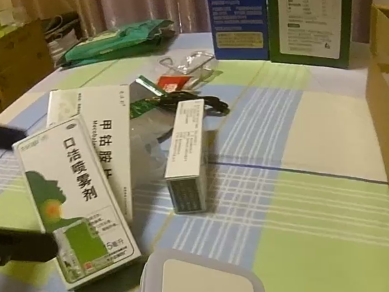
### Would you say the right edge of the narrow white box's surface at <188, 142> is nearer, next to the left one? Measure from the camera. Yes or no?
yes

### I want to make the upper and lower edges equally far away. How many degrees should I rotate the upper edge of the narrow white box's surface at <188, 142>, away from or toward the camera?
turn it toward the camera by 56°

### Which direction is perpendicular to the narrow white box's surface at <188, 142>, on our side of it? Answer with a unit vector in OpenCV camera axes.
(-0.14, -0.82, -0.56)

